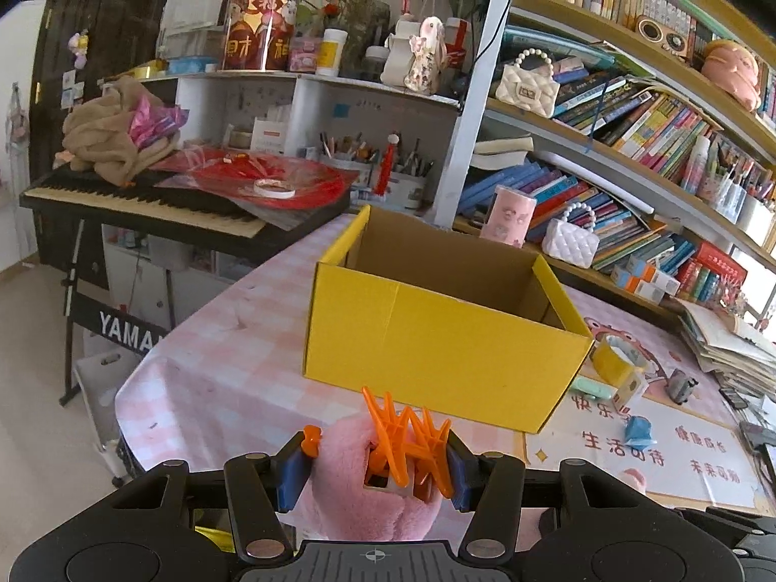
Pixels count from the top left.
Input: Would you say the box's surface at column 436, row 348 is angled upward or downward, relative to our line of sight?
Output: downward
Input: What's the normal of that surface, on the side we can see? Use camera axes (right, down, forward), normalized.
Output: x=-0.13, y=0.44, z=-0.89
